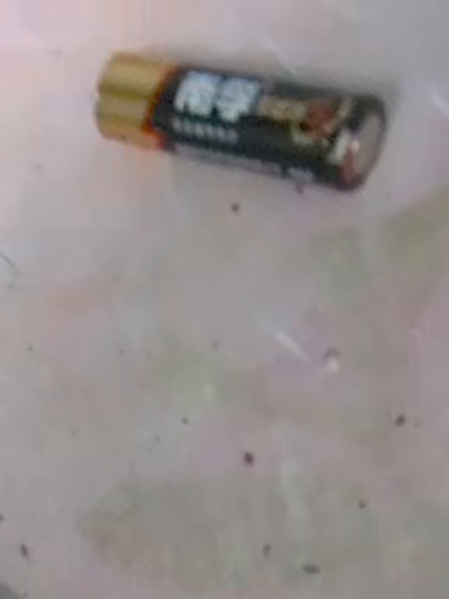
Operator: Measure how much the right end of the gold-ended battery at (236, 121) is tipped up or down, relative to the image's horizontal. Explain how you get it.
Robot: Ends: right (379, 152); left (97, 91)
Result: 12° down
